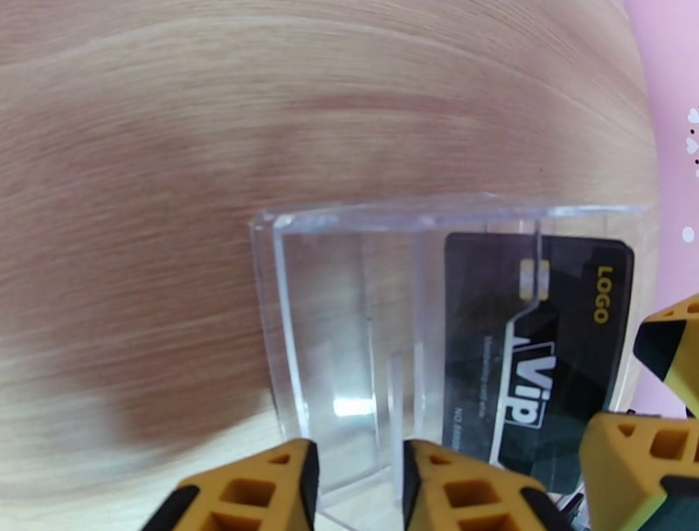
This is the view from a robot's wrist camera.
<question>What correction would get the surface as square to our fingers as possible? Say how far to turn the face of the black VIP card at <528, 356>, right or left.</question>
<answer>Turn it right by 39°</answer>
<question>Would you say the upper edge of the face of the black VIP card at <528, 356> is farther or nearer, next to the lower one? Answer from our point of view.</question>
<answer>Nearer</answer>
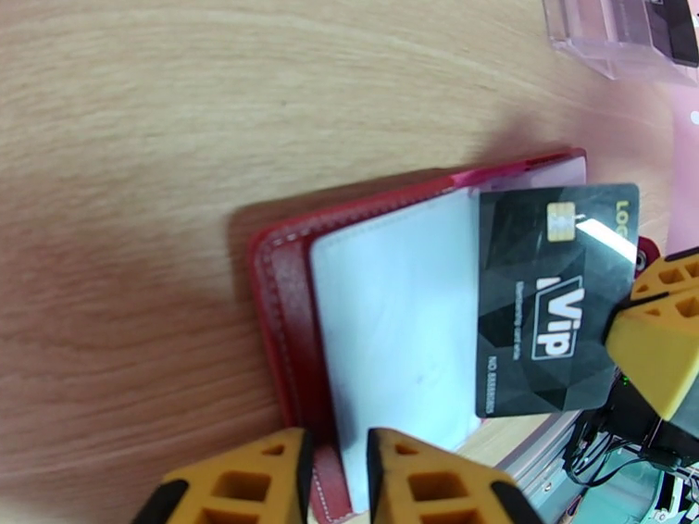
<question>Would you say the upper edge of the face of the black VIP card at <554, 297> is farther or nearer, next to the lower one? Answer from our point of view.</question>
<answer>Nearer</answer>
